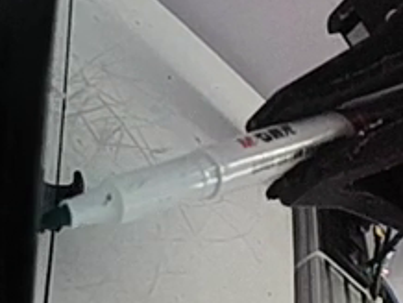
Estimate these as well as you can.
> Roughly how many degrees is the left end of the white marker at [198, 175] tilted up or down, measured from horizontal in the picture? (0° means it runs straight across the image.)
down by 18 deg
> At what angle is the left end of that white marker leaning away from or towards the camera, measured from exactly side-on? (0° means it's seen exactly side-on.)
towards the camera by 34 deg
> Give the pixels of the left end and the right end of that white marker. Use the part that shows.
[42, 223] and [353, 121]
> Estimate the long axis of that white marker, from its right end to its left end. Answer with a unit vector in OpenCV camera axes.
x=-0.81, y=0.24, z=-0.53
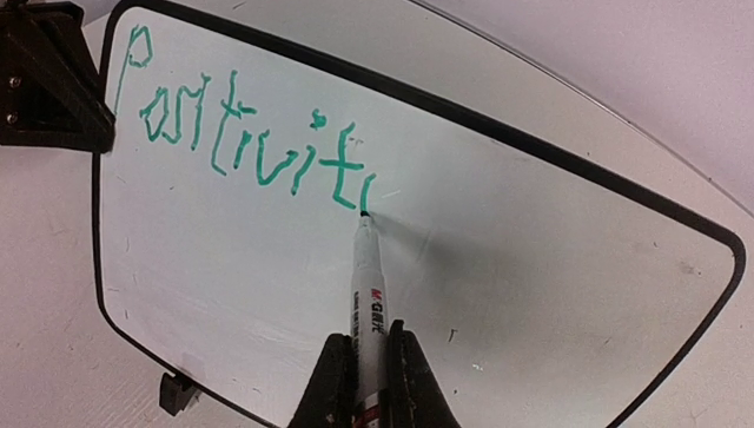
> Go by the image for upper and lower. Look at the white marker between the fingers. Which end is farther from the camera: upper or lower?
the upper end
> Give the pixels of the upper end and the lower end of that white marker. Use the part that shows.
[366, 212] and [372, 427]
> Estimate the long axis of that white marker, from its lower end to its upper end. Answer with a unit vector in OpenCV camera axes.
x=-0.03, y=-0.44, z=0.90
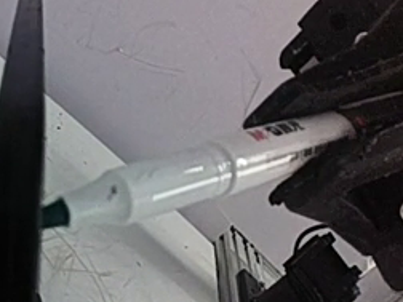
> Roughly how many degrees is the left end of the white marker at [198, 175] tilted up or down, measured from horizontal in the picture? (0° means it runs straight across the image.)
down by 18 deg
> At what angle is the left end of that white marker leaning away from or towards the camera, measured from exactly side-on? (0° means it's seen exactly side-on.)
towards the camera by 48 deg
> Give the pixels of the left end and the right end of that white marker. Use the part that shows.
[43, 225] and [352, 124]
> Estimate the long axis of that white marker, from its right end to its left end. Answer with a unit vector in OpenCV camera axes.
x=-0.69, y=0.20, z=-0.69
